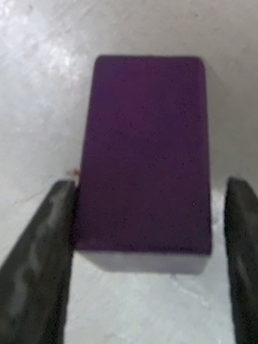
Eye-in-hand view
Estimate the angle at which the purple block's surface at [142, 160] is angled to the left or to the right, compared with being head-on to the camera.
Left by 1 degree
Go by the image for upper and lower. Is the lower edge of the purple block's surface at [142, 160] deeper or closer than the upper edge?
Closer
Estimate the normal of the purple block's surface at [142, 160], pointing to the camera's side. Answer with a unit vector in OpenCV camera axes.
(-0.04, -0.20, -0.98)
